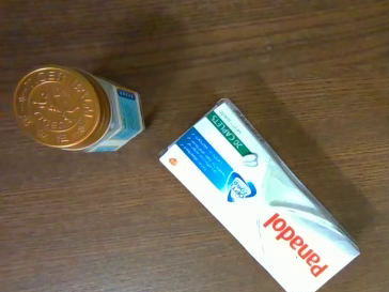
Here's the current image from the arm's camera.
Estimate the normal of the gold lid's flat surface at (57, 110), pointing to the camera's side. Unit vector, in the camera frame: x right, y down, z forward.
[-0.28, 0.02, -0.96]
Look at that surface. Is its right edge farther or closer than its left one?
closer
